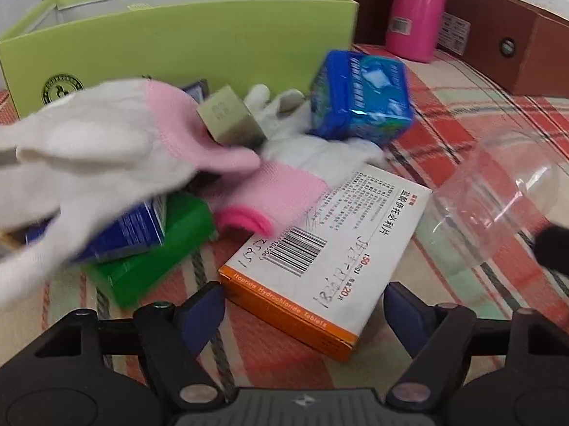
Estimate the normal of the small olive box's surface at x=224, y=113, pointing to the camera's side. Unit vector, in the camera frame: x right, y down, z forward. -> [-0.07, 0.02, -1.00]
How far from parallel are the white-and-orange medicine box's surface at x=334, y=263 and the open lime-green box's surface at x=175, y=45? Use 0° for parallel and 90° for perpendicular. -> 88°
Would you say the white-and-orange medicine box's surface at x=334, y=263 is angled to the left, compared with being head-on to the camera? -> no
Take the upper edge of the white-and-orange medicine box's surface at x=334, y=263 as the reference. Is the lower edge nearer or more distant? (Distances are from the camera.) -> nearer
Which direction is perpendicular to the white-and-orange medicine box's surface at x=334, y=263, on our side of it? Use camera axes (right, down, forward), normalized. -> [0.08, -0.68, -0.73]
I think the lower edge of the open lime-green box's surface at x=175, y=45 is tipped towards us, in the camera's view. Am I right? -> no
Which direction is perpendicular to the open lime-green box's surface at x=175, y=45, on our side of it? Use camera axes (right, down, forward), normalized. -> [0.27, 0.74, -0.62]
